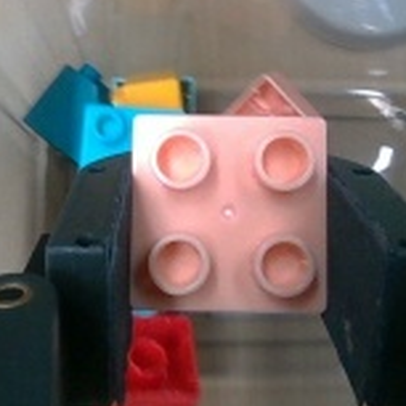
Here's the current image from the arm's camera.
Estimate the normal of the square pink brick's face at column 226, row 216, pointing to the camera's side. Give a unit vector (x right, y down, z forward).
x=0.02, y=-0.05, z=-1.00

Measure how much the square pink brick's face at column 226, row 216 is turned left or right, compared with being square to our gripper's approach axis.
3 degrees left.

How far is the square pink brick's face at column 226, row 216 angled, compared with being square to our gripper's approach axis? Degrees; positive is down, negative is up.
-23

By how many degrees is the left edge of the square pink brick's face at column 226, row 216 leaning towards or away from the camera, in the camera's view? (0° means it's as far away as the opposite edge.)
3 degrees towards.

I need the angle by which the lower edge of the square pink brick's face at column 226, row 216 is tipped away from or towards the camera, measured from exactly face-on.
1 degree towards.

